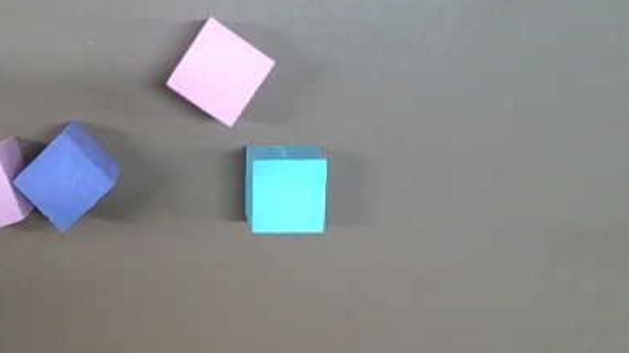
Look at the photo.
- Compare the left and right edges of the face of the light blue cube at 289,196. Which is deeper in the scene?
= The right edge
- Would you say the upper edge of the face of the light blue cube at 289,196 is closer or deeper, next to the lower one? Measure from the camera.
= Closer
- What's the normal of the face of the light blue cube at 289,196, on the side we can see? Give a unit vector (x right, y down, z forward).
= [0.17, 0.24, -0.96]
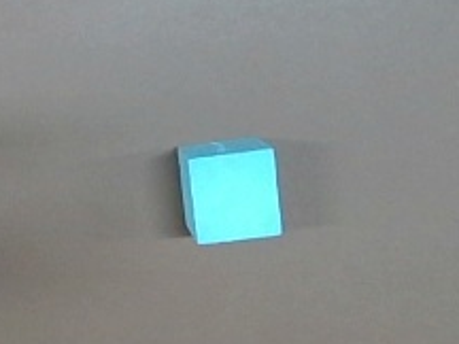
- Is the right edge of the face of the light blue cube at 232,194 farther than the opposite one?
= Yes
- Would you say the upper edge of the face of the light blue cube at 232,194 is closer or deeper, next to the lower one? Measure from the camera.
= Closer
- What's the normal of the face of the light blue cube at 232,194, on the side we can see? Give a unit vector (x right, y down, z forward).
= [0.17, 0.18, -0.97]
